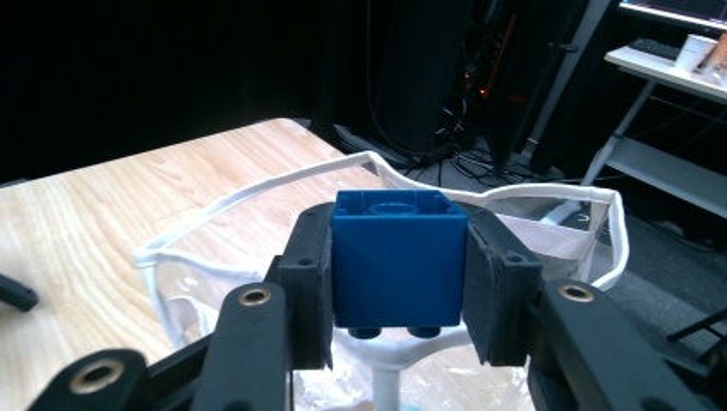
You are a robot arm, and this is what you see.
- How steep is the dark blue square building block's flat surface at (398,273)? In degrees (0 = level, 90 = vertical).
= 64°.
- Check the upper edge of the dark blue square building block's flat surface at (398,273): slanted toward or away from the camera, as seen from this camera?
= Toward.
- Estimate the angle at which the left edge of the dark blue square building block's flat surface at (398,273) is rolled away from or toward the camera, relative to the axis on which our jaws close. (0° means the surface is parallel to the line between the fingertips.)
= 0°.
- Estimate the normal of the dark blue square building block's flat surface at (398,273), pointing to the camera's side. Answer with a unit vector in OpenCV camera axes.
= (0.01, 0.21, -0.98)
